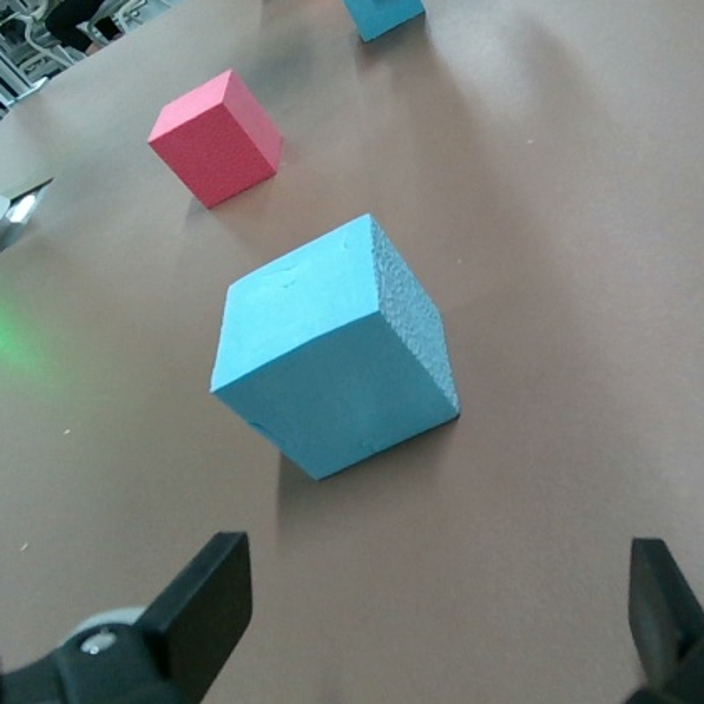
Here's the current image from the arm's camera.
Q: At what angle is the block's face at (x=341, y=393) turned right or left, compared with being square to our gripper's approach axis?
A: right by 13 degrees
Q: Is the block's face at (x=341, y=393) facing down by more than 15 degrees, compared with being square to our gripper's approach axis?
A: yes
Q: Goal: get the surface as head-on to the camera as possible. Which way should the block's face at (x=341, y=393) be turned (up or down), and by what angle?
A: turn it up by 45 degrees
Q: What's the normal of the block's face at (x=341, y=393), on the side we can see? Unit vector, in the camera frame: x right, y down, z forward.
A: [0.04, 0.67, -0.74]
